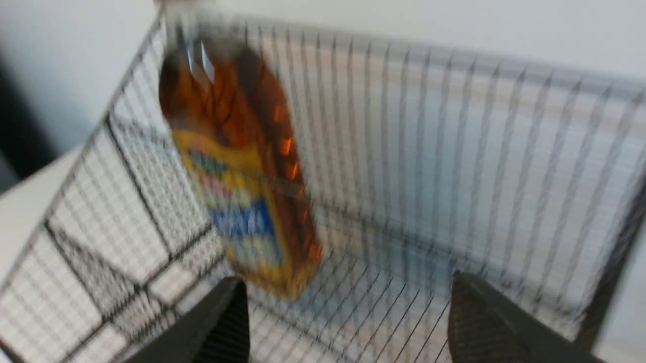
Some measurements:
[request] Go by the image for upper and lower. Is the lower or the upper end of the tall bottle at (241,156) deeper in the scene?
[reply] The lower end.
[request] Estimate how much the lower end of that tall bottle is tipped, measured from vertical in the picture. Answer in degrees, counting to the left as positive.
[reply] -20
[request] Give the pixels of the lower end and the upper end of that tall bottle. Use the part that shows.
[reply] (291,299) and (185,0)
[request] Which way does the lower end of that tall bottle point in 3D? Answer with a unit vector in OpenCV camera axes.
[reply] [0.17, 0.76, 0.62]
